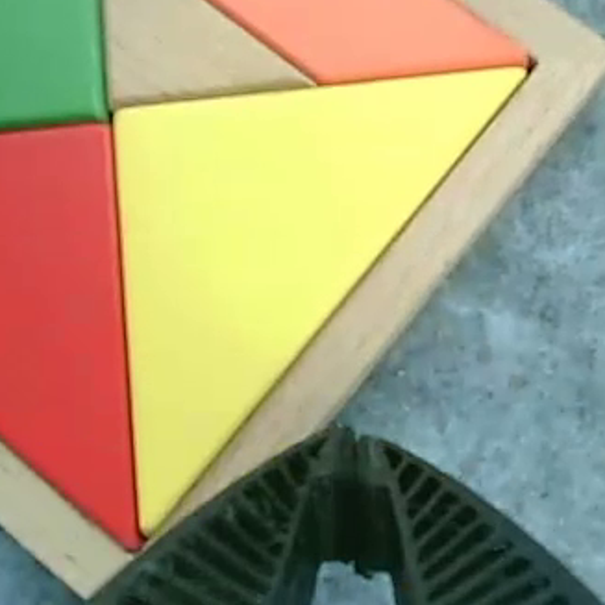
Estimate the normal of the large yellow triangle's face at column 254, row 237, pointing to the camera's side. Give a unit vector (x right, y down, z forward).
(-0.11, -0.16, -0.98)
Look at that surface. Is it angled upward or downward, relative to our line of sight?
up
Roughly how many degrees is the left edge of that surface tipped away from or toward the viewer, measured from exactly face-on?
away by 10°
